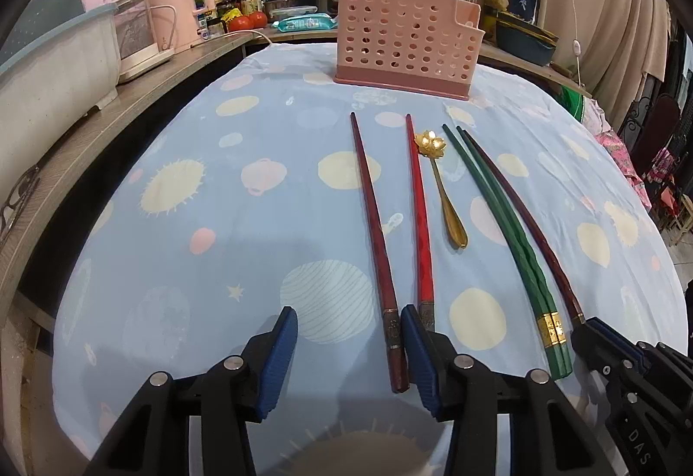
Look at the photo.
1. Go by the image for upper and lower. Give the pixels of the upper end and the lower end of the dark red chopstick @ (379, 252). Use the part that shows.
(352, 112) and (401, 392)
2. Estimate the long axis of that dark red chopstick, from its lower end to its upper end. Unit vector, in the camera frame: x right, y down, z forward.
[-0.08, -0.80, 0.60]
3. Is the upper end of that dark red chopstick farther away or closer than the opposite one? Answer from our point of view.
Farther away
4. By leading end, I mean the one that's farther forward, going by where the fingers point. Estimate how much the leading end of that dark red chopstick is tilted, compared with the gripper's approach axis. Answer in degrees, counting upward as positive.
38
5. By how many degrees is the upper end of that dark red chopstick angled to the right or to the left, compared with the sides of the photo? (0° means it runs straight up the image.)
10 deg left
